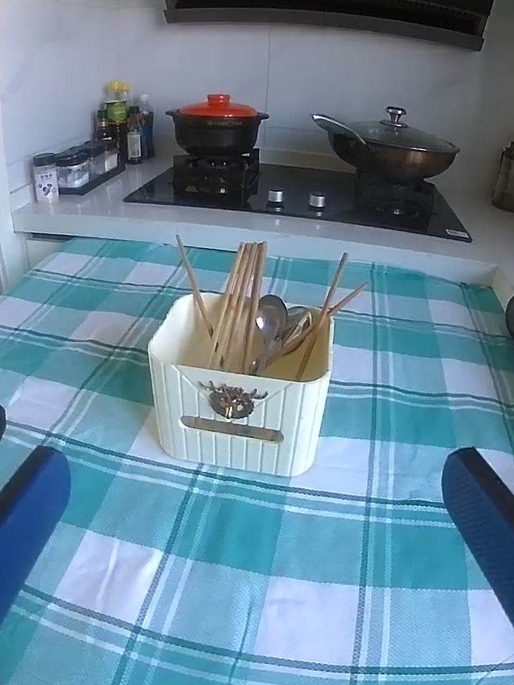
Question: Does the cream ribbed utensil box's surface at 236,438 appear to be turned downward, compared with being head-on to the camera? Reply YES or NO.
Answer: YES

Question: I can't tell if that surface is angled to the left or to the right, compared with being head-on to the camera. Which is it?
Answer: Left.

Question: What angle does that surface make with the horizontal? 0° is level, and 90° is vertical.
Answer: 90°.

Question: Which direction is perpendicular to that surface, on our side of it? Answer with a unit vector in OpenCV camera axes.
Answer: x=-0.17, y=0.57, z=-0.81

